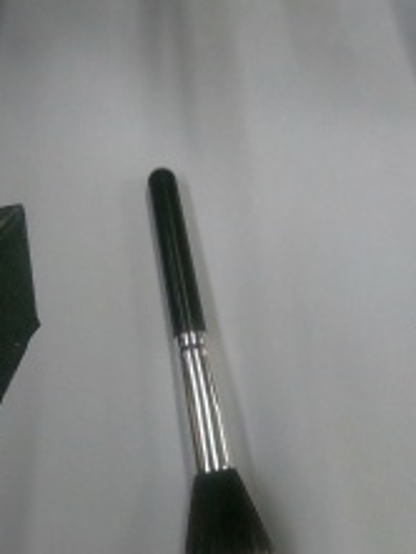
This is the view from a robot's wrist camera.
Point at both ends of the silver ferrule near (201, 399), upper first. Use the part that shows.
(189, 332) and (214, 470)

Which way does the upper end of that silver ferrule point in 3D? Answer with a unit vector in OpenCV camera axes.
[-0.18, -0.88, 0.44]

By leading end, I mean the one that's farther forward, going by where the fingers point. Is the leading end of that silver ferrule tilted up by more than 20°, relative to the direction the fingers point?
yep

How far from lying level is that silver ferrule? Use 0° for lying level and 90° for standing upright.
0°

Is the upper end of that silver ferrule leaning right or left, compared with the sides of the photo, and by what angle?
10° left

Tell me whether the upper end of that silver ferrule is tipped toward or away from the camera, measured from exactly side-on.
away from the camera

